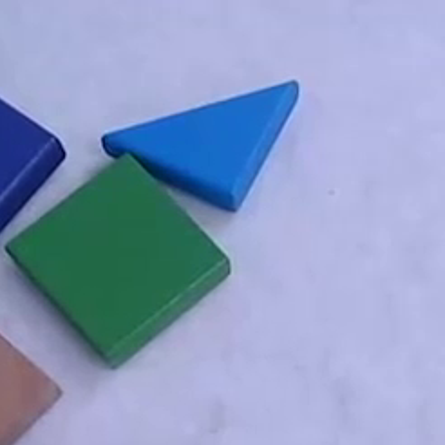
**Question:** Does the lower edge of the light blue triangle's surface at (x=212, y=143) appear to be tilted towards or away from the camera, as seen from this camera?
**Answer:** towards

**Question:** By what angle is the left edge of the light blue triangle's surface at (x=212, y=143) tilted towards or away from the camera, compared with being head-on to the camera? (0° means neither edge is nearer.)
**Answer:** away by 8°

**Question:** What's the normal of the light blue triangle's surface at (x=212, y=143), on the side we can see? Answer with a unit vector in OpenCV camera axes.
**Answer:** x=-0.10, y=-0.50, z=-0.86

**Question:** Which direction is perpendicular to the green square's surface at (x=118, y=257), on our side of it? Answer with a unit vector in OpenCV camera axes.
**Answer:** x=-0.09, y=-0.47, z=-0.88

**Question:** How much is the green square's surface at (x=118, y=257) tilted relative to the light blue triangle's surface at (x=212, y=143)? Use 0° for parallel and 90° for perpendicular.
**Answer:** 2°

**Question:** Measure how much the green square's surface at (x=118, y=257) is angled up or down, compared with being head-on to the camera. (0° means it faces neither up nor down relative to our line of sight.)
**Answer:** up by 26°

